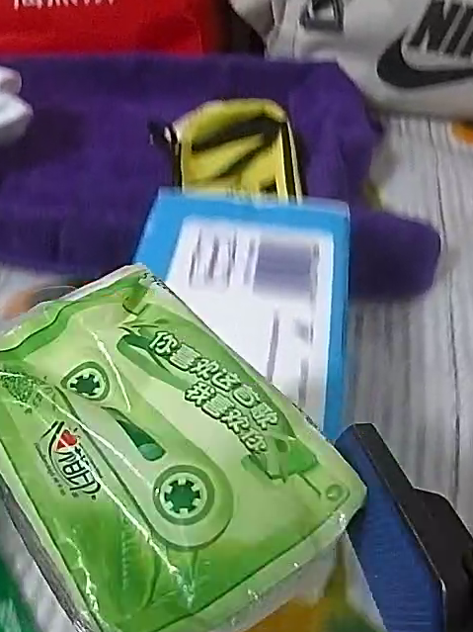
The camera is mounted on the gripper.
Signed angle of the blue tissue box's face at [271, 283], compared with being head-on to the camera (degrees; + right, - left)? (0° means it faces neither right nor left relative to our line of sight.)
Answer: 4
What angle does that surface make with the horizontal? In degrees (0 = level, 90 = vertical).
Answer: 2 degrees.
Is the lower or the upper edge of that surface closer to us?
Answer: Lower.
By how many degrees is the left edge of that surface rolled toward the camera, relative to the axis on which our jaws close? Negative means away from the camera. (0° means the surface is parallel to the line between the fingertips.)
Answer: -5
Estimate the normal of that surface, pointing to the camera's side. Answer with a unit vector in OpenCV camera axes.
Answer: (0.02, -0.66, -0.75)
